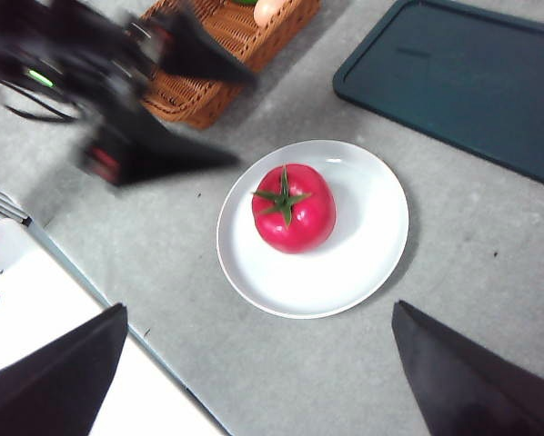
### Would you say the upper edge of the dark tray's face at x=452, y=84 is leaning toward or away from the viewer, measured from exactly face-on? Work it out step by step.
Normal (right, down, forward): (-0.30, -0.43, -0.85)
Result: away from the viewer

